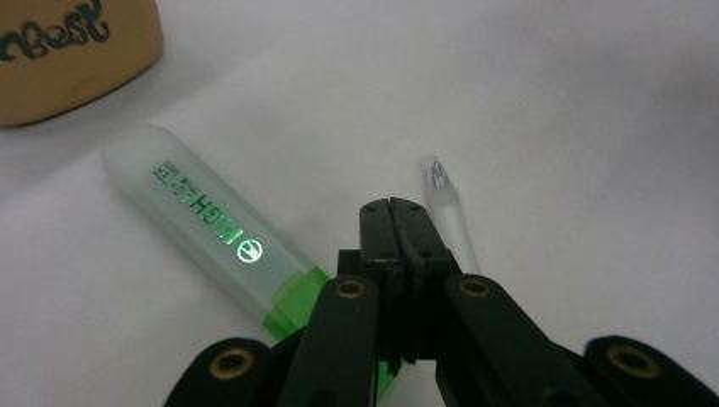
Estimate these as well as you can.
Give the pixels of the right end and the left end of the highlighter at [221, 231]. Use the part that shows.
[313, 315] and [116, 136]
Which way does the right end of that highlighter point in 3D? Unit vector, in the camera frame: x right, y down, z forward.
[0.77, 0.62, -0.19]
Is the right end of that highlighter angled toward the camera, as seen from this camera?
yes
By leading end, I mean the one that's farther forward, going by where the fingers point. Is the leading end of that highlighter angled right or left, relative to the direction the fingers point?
left
